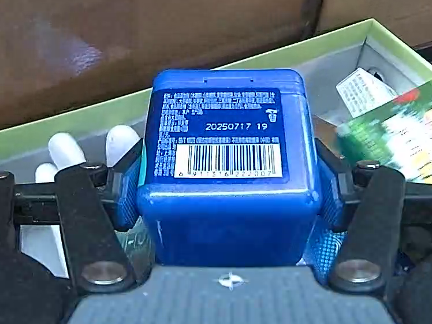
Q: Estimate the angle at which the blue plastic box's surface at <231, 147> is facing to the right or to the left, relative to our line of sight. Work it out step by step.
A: Normal (right, down, forward): [-0.02, -0.61, -0.79]
Result: 0°
